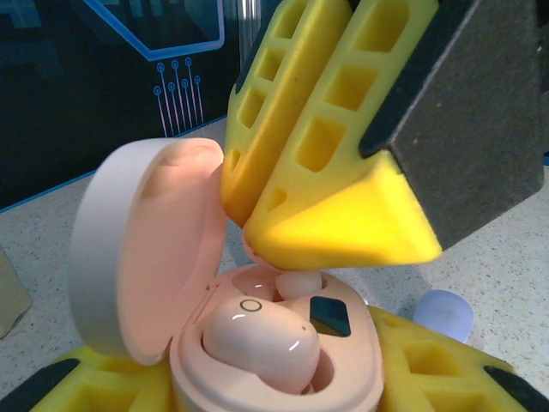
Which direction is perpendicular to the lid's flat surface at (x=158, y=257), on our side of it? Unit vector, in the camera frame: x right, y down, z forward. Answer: x=0.99, y=0.02, z=-0.11
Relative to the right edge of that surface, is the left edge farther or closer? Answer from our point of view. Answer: closer
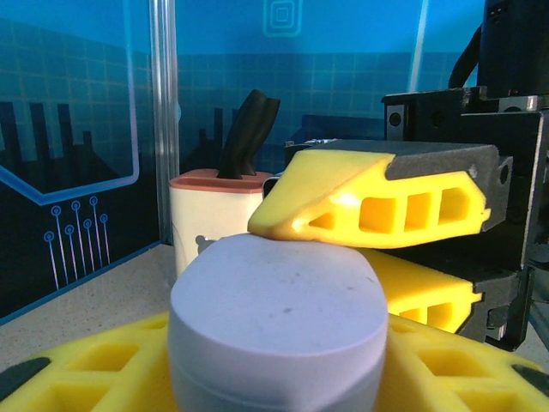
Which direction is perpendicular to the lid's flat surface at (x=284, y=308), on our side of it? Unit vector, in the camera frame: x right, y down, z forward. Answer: x=0.10, y=-0.94, z=-0.33
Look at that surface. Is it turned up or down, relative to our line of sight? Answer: up
